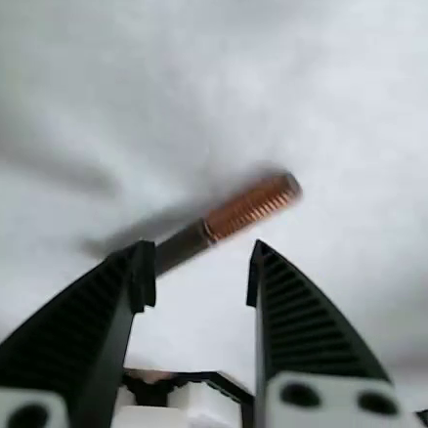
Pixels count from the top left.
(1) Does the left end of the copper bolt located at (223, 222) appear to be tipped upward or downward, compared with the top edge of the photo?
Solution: Down
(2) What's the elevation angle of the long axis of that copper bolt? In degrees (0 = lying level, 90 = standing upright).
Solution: 6 deg
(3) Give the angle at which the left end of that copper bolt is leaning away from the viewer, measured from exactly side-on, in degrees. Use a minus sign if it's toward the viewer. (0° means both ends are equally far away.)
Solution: 29
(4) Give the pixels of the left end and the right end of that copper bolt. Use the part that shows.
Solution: (151, 264) and (296, 180)
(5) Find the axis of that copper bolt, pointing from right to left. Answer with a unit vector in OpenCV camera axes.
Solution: [-0.75, 0.46, 0.48]
